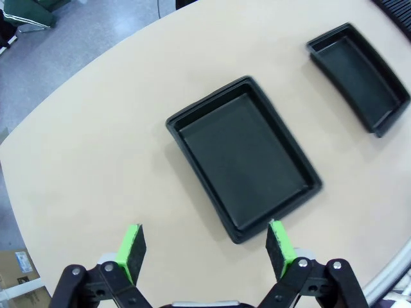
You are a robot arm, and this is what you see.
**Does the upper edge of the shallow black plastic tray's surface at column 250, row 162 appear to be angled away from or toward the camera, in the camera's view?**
Away.

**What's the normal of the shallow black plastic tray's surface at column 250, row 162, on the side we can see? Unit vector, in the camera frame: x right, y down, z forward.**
(-0.07, -0.19, -0.98)

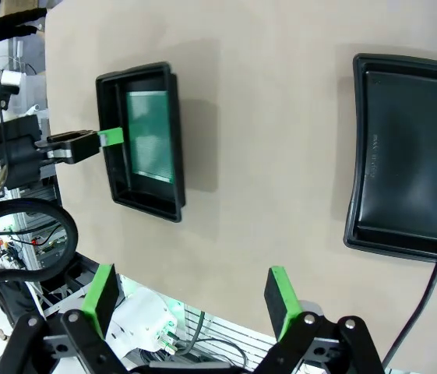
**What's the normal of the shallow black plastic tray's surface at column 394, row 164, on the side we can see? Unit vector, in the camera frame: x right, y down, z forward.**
(-0.47, 0.26, -0.84)

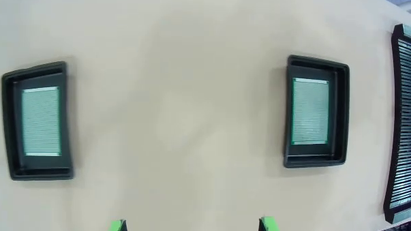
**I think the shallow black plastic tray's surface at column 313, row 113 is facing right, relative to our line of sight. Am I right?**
Yep.

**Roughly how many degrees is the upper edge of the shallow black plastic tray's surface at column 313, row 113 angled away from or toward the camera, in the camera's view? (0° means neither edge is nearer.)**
3 deg toward.

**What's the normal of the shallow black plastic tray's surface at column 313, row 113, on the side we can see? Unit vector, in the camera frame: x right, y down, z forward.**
(0.14, 0.04, -0.99)

